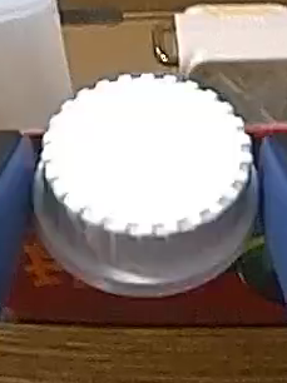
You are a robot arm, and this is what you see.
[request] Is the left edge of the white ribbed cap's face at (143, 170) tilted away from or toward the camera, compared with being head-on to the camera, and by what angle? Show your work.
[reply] Normal (right, down, forward): [0.02, -0.67, -0.74]
Result: Toward the camera by 1°
